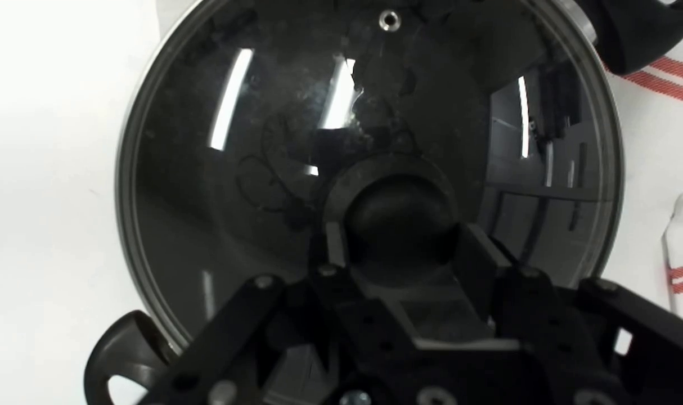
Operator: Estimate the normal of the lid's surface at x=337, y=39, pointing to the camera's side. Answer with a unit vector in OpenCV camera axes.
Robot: [0.08, 0.21, -0.97]
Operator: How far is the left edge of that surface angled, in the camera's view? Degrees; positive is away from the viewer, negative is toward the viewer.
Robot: -4
